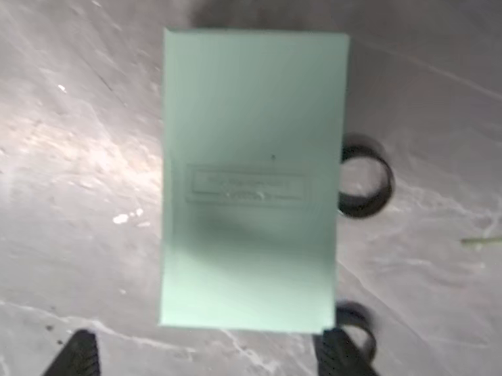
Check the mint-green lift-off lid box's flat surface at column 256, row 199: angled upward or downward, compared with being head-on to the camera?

downward

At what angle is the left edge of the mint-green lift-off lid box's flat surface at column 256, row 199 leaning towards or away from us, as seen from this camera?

towards us by 4°

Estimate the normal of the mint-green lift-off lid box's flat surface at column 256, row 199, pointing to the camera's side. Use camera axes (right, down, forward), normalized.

x=0.06, y=0.28, z=-0.96

